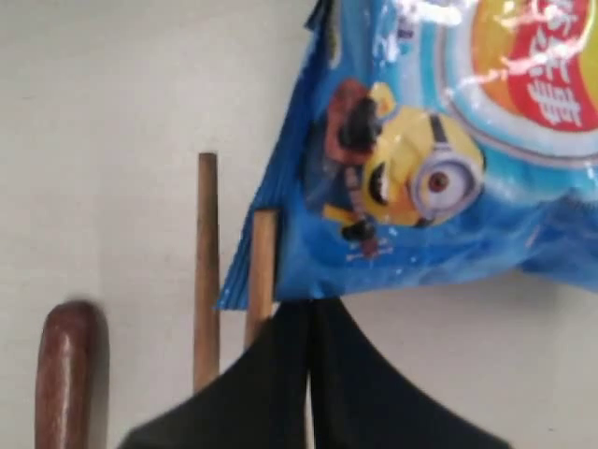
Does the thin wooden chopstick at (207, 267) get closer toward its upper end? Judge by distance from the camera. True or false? true
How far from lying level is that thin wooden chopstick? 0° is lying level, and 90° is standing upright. 1 deg
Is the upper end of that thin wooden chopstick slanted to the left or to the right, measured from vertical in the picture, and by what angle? 0 deg
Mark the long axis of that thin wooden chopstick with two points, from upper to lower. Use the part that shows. (207, 152) and (206, 390)
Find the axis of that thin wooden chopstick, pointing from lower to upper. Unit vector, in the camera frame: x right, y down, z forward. [0.02, -0.99, -0.11]
